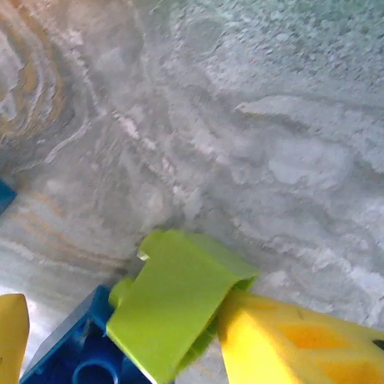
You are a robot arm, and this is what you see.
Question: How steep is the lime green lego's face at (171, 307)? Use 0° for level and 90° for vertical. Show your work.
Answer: Normal (right, down, forward): (-0.06, -0.18, -0.98)
Up: (0.12, 0.12, -0.99)
Result: 20°

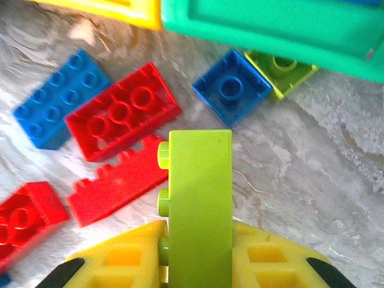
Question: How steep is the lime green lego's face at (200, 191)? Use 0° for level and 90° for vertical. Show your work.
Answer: Normal (right, down, forward): (-0.03, -0.01, -1.00)
Up: (-0.15, -0.09, -0.98)
Result: 9°

